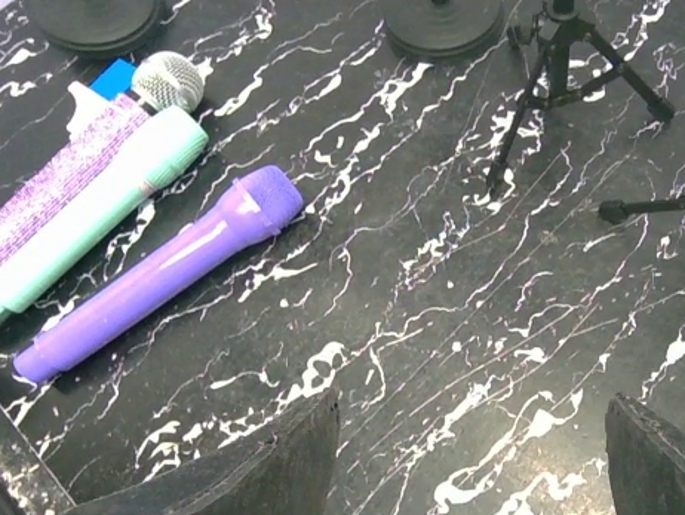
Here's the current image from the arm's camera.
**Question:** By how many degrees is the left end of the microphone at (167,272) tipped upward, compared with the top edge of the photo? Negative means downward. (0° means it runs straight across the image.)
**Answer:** -36

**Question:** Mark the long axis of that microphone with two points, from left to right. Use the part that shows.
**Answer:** (22,376) and (292,183)

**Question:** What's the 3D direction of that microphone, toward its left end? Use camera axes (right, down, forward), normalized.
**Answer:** x=-0.80, y=0.59, z=0.03

